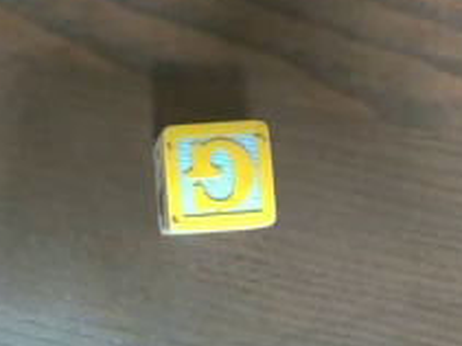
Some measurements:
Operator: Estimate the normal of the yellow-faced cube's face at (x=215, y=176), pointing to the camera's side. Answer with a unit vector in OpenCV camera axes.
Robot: (0.20, -0.10, -0.97)
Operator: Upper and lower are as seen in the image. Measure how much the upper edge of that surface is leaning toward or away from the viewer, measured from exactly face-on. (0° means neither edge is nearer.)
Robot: Away from the viewer by 6°.
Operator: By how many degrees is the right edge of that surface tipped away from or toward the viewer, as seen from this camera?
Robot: Away from the viewer by 10°.
